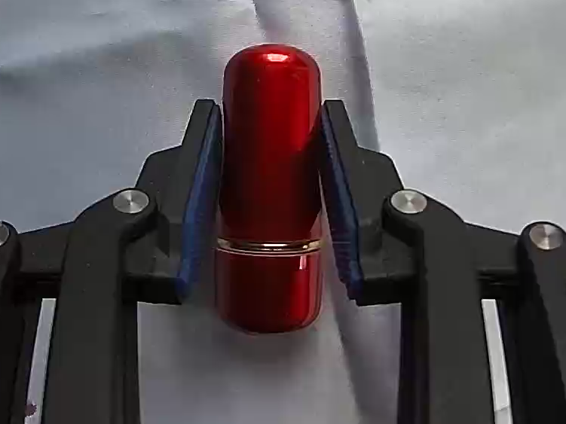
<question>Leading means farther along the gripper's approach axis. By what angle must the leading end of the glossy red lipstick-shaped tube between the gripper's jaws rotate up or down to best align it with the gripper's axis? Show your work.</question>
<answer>Ends: upper column 266, row 44; lower column 267, row 334
Axis, lower to upper (right, down, forward): [-0.01, -0.99, -0.16]
Fingers: [-0.03, -0.67, 0.74]
Result: turn it 57 degrees down</answer>
